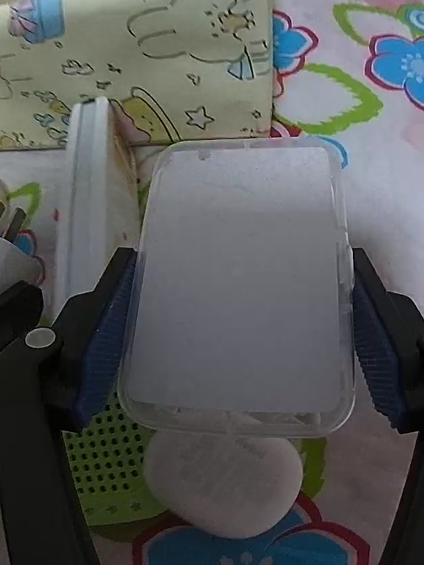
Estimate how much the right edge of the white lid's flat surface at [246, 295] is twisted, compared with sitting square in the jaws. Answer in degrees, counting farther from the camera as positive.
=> -8
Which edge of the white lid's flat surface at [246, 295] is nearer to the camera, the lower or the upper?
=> the lower edge
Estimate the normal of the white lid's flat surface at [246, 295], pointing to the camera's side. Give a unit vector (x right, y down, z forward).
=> x=-0.19, y=-0.30, z=-0.94
